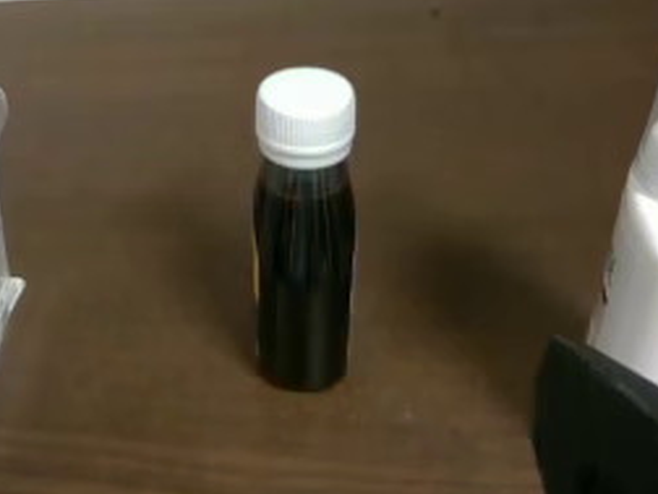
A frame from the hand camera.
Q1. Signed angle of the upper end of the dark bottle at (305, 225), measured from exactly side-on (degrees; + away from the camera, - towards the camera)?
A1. -34

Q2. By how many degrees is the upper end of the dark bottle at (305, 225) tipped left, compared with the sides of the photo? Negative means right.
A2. 0

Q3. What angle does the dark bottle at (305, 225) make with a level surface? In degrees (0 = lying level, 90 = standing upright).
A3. 84°

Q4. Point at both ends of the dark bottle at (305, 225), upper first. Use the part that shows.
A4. (304, 69) and (306, 390)

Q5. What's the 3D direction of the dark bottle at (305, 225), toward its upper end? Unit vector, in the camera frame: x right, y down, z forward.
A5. (0.03, -0.83, -0.56)

